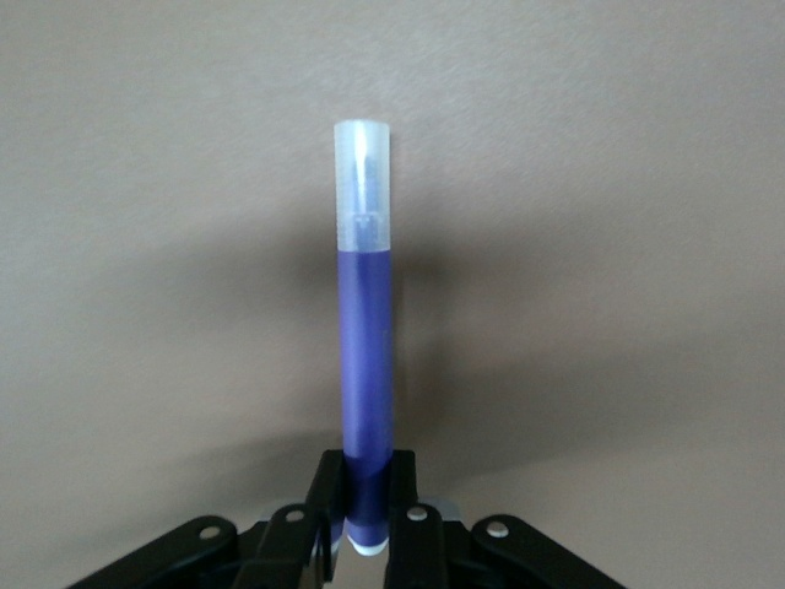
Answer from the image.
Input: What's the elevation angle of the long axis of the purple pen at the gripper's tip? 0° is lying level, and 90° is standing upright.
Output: 5 deg
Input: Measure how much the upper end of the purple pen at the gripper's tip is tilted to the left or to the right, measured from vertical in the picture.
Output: 1 deg left
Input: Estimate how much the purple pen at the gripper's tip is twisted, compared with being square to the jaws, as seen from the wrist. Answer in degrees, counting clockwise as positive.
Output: 0
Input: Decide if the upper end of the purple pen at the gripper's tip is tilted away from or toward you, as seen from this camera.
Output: toward
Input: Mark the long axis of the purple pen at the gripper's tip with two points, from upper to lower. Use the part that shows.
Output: (362, 120) and (371, 555)
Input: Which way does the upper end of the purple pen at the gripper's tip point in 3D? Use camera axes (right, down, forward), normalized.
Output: x=-0.01, y=-0.99, z=-0.13
